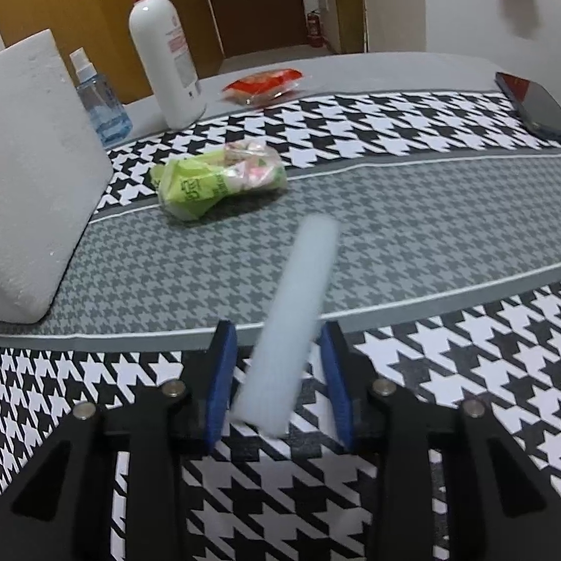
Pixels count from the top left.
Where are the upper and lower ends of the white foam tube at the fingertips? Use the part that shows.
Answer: (x=322, y=213) and (x=258, y=433)
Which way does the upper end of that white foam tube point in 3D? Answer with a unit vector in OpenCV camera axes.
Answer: (0.27, -0.83, 0.48)
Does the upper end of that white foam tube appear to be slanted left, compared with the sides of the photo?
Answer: No.
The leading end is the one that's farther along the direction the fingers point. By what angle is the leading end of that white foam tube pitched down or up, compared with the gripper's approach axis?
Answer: Up by 40 degrees.
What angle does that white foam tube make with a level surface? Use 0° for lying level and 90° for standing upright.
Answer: 1 degree.
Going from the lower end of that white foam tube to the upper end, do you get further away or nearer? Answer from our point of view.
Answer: Further away.
